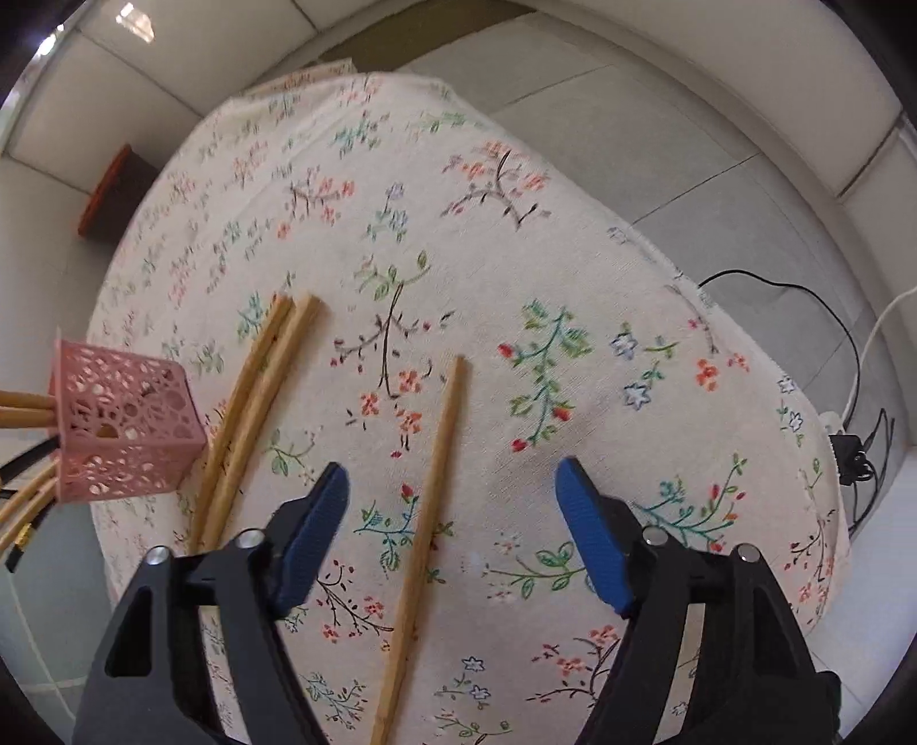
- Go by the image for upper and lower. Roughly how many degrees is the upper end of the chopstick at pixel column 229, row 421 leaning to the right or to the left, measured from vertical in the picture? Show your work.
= Ends: upper column 287, row 295; lower column 192, row 552
Result: To the right by 20°.
